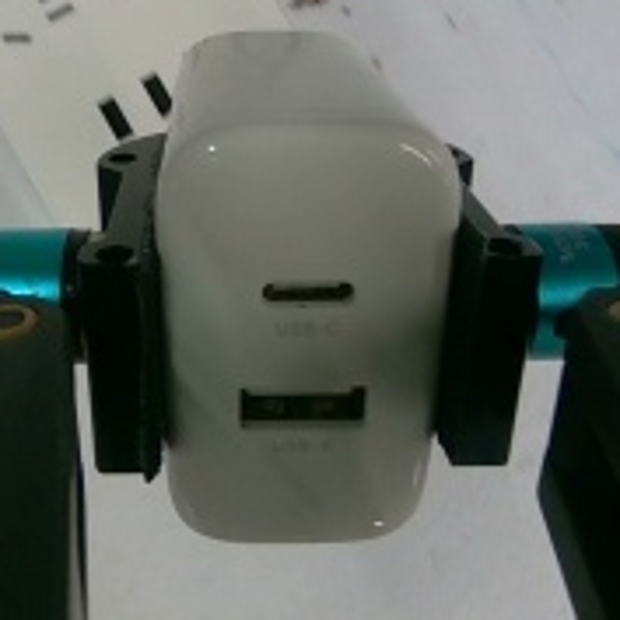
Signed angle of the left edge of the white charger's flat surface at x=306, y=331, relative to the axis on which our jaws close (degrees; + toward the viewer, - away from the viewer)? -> 0
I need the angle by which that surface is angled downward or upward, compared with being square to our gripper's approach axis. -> 0°.
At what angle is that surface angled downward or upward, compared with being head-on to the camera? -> 28° down.
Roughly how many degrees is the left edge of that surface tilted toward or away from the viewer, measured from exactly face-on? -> 8° toward.
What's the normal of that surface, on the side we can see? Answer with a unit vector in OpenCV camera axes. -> [0.13, 0.44, -0.89]
